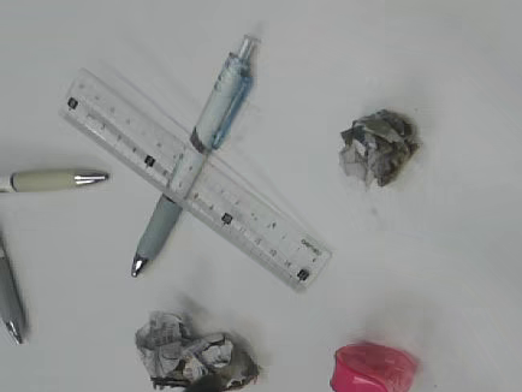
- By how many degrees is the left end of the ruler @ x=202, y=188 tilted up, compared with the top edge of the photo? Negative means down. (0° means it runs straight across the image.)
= 36
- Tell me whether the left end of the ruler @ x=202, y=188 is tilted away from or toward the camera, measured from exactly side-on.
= away
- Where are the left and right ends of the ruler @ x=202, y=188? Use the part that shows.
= x=65, y=89 and x=319, y=272
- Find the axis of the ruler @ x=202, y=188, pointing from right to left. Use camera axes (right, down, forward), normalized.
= [-0.78, -0.57, 0.23]
